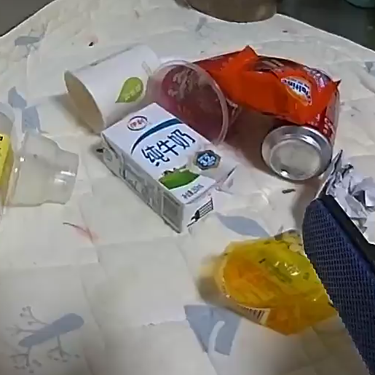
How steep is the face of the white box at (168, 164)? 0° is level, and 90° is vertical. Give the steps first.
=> Normal (right, down, forward): x=0.08, y=-0.65, z=-0.75
Up: x=0.08, y=-0.66, z=-0.74
Result: 1 degree.
